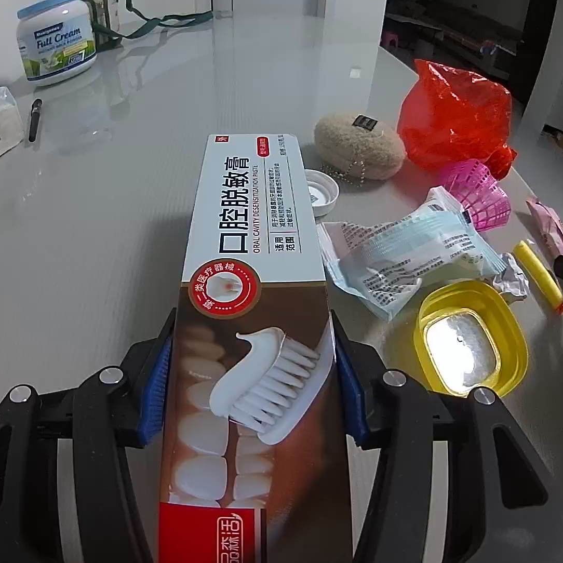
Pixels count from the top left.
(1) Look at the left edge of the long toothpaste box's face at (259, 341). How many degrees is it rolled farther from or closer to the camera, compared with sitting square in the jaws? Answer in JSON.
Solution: {"direction": "farther", "degrees": 1}
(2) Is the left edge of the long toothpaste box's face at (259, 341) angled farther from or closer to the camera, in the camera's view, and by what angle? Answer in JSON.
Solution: {"direction": "closer", "degrees": 1}
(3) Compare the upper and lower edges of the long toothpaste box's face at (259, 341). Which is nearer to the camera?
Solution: lower
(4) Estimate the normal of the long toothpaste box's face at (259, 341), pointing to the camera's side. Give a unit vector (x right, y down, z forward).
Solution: x=0.07, y=-0.55, z=-0.83
